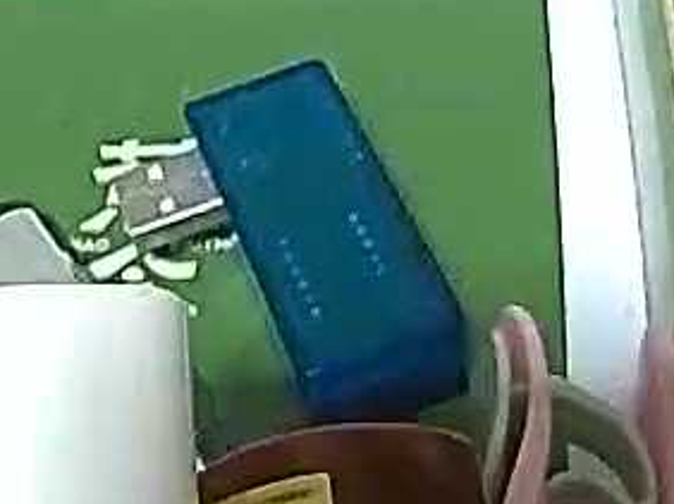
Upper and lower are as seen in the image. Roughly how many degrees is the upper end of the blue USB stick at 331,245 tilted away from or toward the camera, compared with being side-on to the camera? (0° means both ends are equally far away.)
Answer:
39 degrees away
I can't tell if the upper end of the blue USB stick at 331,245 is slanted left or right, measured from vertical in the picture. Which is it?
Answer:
left
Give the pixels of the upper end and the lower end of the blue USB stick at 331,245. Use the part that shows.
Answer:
249,71 and 410,419
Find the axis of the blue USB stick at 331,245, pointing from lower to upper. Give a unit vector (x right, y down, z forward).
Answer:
x=-0.33, y=-0.71, z=0.62
